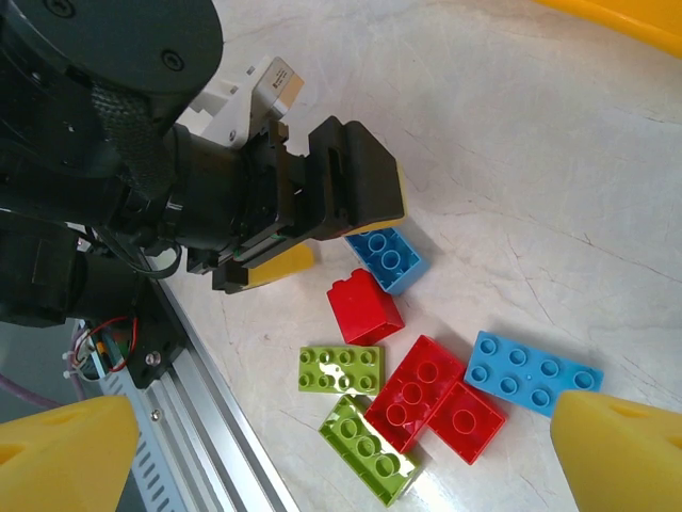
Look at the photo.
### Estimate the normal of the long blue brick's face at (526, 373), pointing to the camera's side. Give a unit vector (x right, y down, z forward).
[-0.48, -0.25, -0.84]

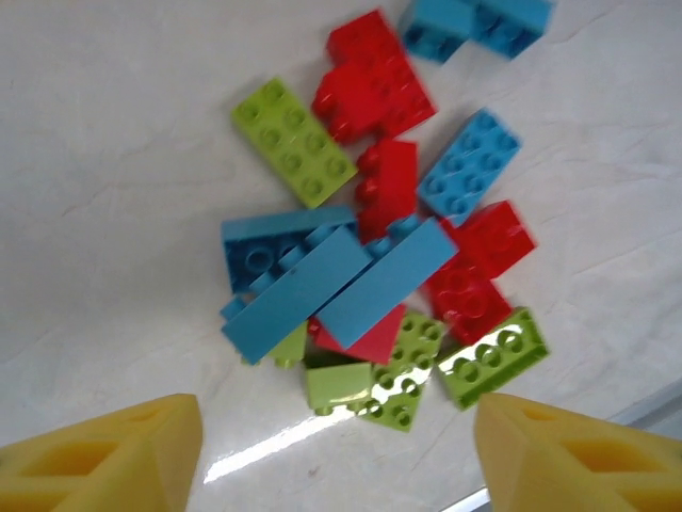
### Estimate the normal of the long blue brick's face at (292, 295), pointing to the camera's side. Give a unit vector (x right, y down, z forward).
[0.20, -0.04, -0.98]

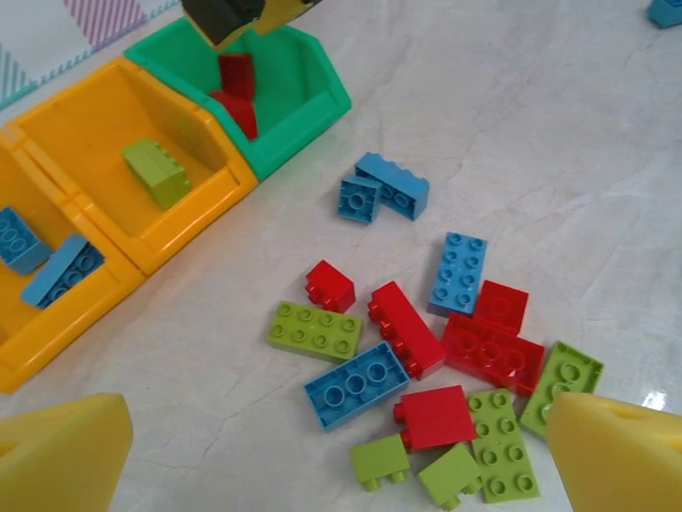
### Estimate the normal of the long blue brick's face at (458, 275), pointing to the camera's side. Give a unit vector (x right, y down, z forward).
[-0.09, -0.51, -0.85]

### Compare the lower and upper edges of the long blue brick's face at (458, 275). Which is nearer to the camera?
lower

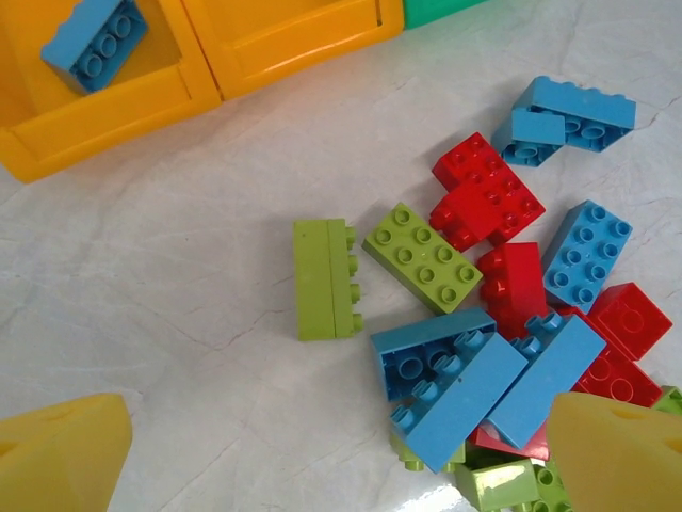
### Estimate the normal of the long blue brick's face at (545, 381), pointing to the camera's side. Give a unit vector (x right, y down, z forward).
[0.06, -0.23, -0.97]

